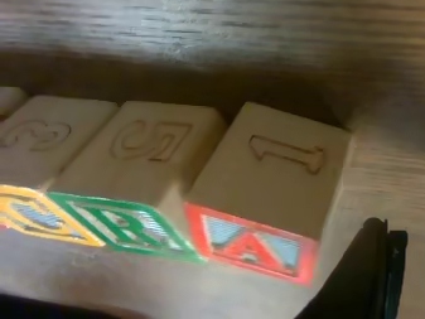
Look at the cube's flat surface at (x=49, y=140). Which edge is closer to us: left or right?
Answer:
The right edge
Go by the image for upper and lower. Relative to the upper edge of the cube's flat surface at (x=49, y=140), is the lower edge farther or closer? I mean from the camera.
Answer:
Closer
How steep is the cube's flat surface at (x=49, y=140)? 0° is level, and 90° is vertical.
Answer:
89°
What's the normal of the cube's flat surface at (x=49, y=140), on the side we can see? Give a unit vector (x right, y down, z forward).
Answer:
x=-0.38, y=-0.60, z=-0.70
